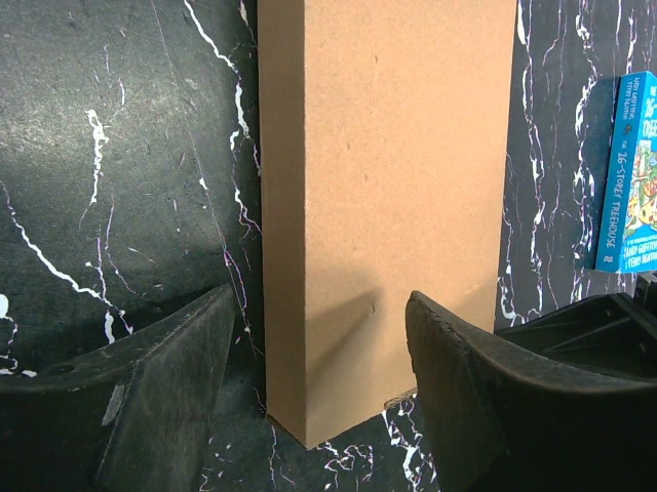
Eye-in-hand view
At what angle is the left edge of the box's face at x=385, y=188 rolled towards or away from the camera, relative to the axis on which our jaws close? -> 37° towards the camera.
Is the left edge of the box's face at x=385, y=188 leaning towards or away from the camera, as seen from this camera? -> Towards the camera.
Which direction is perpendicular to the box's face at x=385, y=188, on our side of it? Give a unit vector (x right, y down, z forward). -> x=0.61, y=0.15, z=-0.78
